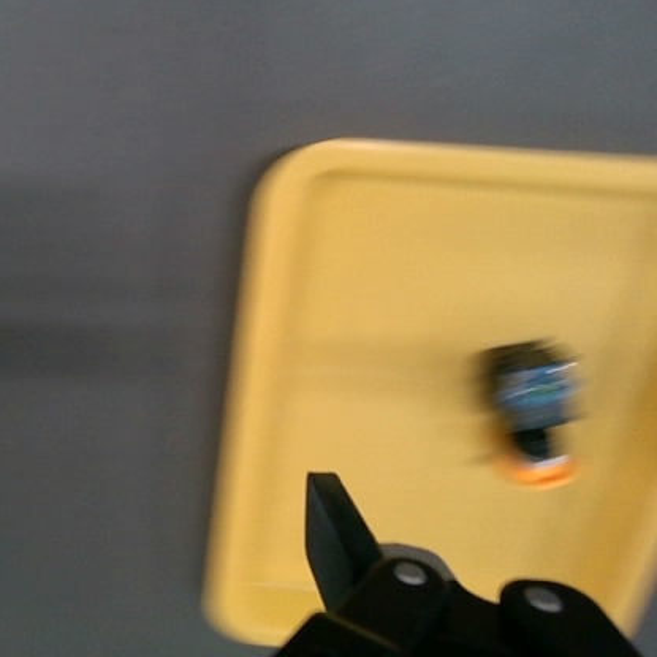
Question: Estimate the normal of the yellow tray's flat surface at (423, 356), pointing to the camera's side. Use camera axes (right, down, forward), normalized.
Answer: [0.21, 0.42, -0.88]

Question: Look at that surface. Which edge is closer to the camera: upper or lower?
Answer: The upper edge

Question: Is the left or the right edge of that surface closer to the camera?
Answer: The left edge

